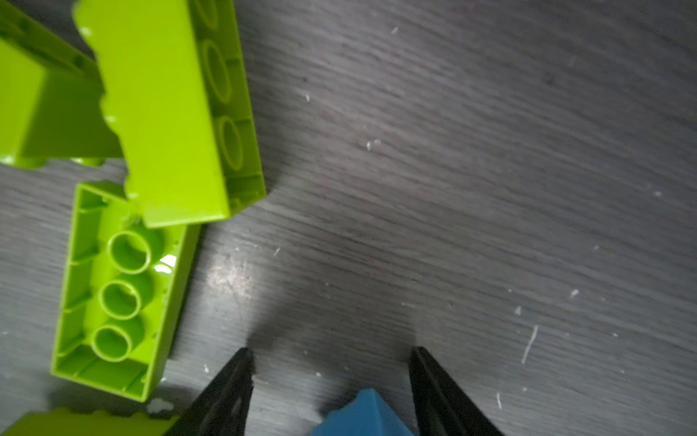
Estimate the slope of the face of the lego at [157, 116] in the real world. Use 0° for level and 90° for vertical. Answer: 1 degree
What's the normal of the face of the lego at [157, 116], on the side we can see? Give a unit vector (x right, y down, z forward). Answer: [0.08, 0.22, -0.97]
